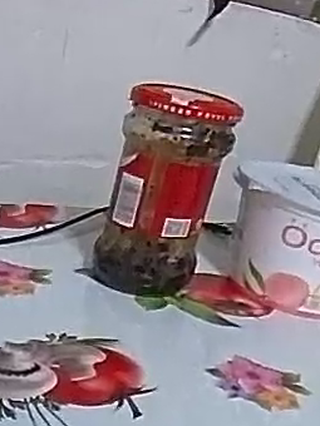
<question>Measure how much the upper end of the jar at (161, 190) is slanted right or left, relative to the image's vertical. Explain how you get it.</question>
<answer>Ends: upper (188, 88); lower (136, 294)
Result: 14 degrees right</answer>
